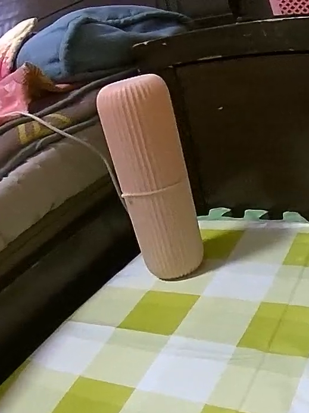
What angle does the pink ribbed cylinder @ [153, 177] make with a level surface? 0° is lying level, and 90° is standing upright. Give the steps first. Ends: upper [127, 78]; lower [180, 278]
Axis, lower to upper (right, down, forward): x=-0.25, y=-0.89, z=-0.37
Up: x=-0.28, y=-0.89, z=-0.36
Result: 89 degrees
